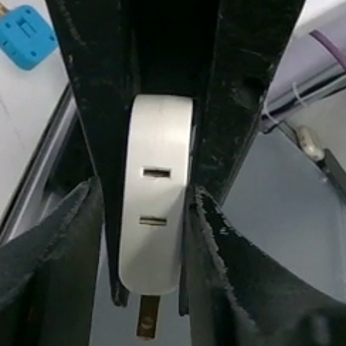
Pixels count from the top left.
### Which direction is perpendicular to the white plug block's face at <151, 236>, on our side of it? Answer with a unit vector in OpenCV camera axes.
[-0.04, 0.24, -0.97]

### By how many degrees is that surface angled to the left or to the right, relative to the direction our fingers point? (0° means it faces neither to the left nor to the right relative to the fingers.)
to the left by 3 degrees

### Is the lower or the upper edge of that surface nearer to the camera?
the upper edge

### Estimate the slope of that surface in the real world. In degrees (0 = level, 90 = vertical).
65 degrees

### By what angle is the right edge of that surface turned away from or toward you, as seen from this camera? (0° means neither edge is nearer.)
toward me by 5 degrees

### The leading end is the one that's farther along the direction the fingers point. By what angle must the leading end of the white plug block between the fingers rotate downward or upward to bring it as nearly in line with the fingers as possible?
turn it downward by 45 degrees

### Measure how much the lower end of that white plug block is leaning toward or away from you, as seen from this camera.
away from me by 12 degrees

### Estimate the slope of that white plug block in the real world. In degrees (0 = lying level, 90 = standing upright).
34 degrees

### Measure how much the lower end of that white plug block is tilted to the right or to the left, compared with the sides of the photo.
to the left by 4 degrees

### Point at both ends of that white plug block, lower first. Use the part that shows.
<147, 294> and <162, 95>

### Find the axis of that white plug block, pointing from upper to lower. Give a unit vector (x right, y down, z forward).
[-0.08, 0.98, 0.17]

